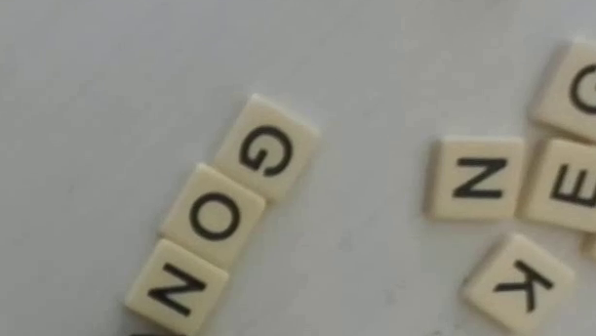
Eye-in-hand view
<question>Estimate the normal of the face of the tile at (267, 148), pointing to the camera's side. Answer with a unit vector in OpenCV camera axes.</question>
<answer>x=0.33, y=0.01, z=-0.94</answer>
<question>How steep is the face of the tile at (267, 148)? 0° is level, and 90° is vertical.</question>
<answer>2 degrees.</answer>
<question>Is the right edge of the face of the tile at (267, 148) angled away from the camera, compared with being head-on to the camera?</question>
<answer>Yes.</answer>
